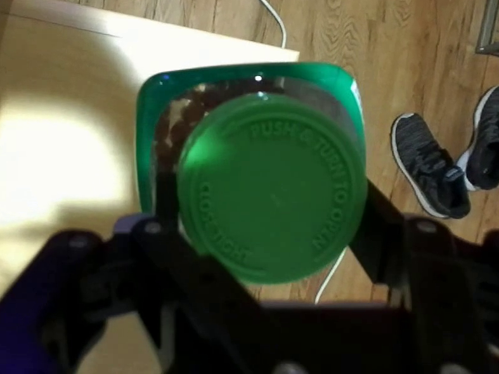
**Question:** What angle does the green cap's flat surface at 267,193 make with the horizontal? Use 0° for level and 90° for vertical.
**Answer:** 10 degrees.

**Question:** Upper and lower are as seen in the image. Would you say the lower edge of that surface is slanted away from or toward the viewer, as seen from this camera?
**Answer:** Away.

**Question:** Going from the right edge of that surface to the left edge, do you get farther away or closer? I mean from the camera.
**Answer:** Closer.

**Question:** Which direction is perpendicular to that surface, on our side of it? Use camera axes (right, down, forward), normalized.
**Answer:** [0.16, 0.23, -0.96]

